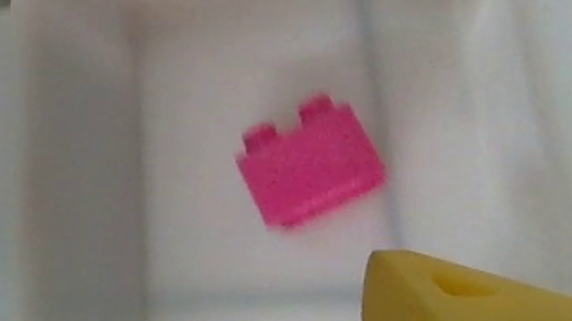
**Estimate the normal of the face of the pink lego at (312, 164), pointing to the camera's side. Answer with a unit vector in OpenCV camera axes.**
[-0.15, -0.11, -0.98]

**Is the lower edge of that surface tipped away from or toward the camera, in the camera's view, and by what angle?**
6 deg toward the camera

